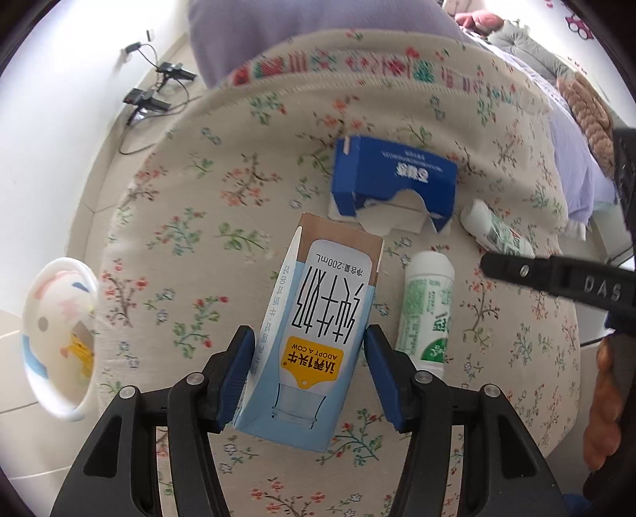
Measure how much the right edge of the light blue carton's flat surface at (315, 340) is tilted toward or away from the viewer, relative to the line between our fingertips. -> 4° away from the viewer
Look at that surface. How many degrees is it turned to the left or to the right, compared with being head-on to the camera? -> 6° to the right
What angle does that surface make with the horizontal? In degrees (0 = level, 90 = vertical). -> 8°
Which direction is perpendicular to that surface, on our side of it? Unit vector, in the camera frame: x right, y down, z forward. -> (0.12, -0.26, -0.96)
